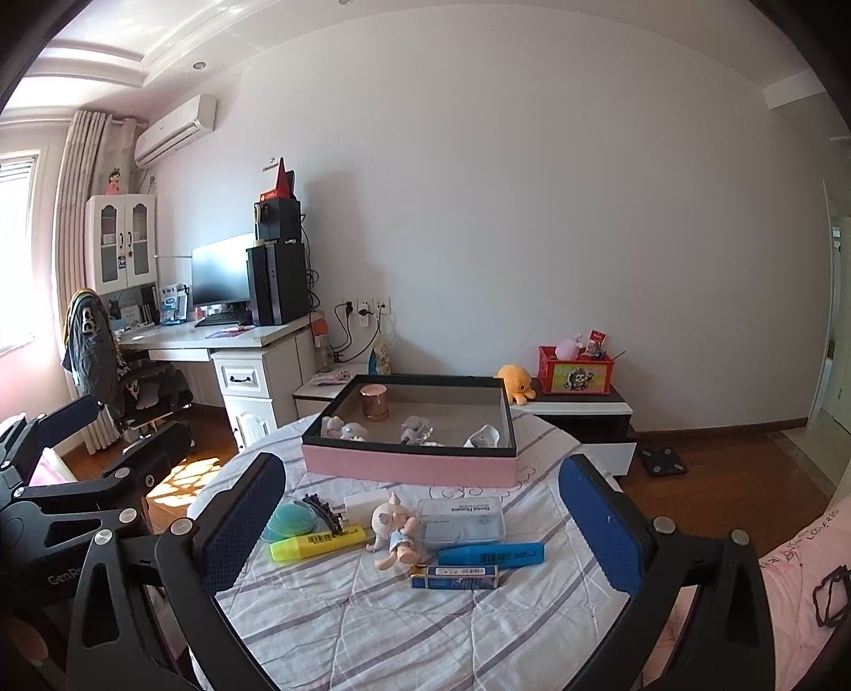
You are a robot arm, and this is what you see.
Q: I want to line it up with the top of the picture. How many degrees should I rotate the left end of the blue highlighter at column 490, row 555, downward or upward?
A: Turn it upward by 1 degree.
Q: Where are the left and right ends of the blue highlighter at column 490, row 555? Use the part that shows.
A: column 435, row 555 and column 544, row 552
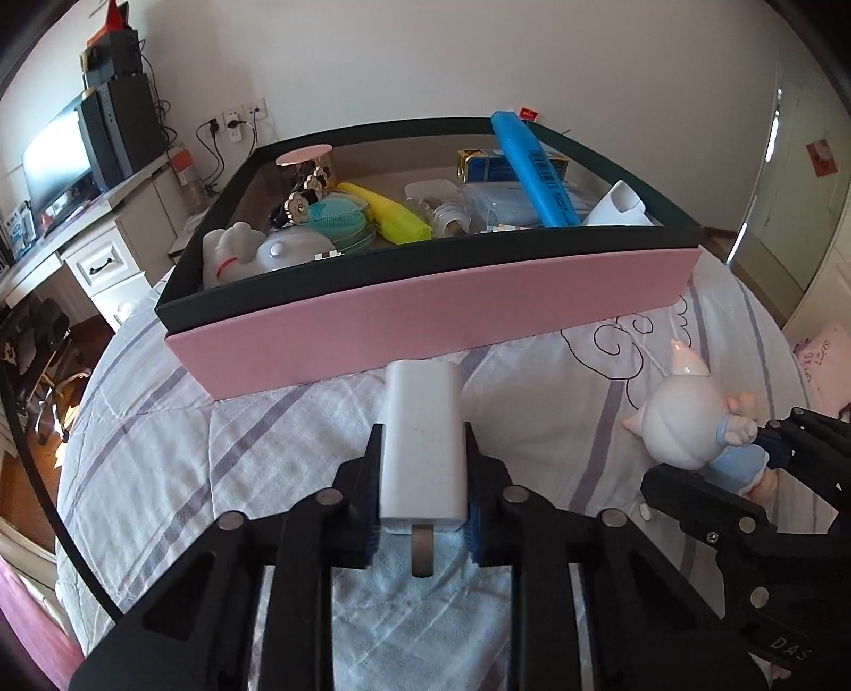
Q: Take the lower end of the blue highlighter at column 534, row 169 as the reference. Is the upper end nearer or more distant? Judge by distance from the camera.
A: More distant.
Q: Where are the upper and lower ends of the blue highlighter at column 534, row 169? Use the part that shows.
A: column 498, row 110 and column 565, row 231
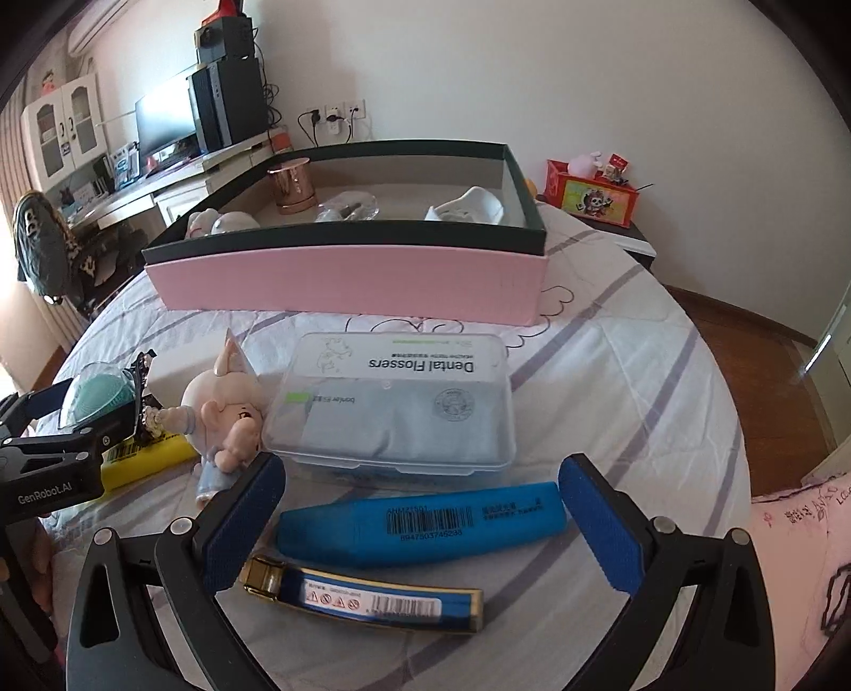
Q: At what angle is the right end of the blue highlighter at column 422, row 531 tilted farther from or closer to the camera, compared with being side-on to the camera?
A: Farther from the camera by 2 degrees.
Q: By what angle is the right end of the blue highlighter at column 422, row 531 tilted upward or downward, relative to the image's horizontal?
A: Upward by 6 degrees.
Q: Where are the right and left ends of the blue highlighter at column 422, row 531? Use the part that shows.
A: column 565, row 506 and column 276, row 534
